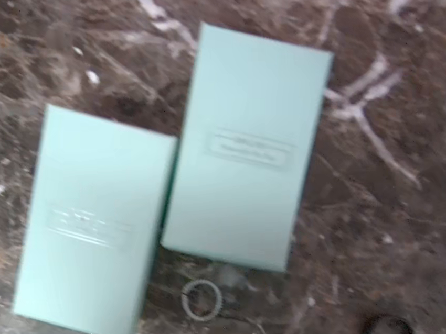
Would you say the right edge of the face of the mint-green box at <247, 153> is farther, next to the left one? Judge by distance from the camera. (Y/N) Y
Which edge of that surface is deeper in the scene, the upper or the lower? the upper edge
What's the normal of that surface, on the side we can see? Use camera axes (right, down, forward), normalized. [0.16, -0.22, -0.96]
